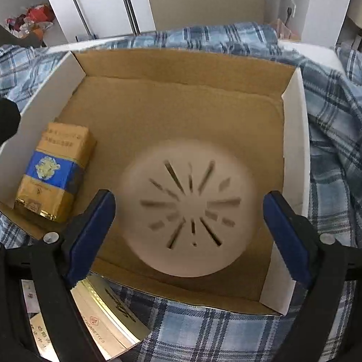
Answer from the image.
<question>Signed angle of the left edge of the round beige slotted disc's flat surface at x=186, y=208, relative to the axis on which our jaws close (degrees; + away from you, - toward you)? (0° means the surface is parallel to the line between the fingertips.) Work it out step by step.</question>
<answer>Normal (right, down, forward): [-0.01, -0.22, -0.98]
Line between the fingertips: [1.00, 0.01, -0.02]
Result: 0</answer>
